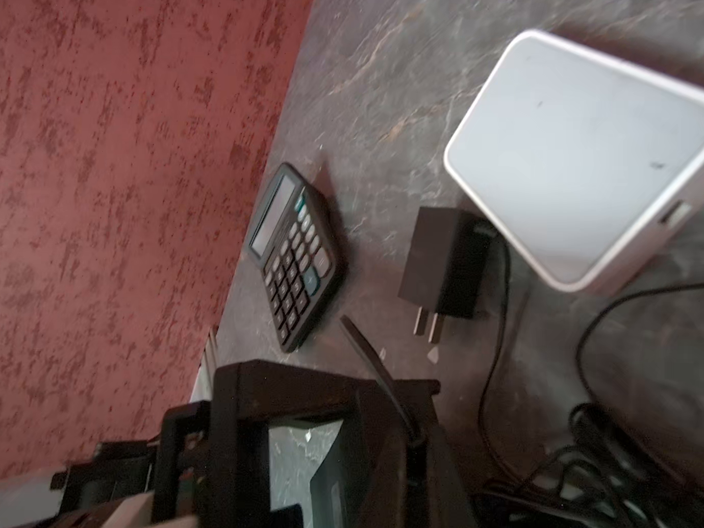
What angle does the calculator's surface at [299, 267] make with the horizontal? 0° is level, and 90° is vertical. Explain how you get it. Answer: Normal (right, down, forward): x=-0.81, y=-0.10, z=-0.58
Up: x=-0.86, y=-0.20, z=-0.48
Result: 9°
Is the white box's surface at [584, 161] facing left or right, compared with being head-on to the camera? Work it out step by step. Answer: Normal (right, down, forward): x=-0.85, y=-0.20, z=-0.48
Result: left
